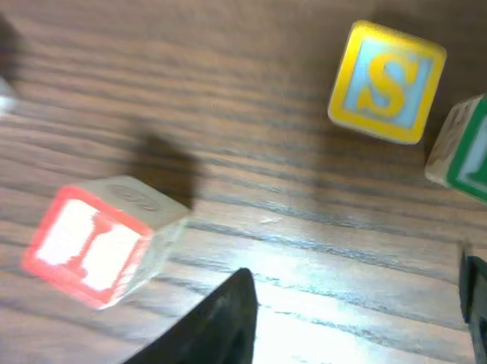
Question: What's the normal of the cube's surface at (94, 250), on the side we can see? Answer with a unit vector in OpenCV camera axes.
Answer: (-0.26, 0.11, -0.96)

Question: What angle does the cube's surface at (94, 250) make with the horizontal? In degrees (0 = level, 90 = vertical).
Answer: 1°

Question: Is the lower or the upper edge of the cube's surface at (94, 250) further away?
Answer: the lower edge

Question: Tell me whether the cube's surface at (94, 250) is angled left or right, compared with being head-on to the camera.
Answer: left

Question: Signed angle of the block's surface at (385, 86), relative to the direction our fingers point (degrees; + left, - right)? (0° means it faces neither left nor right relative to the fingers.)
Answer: -1

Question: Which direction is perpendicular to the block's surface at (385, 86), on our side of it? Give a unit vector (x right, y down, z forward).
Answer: (-0.27, 0.11, -0.96)

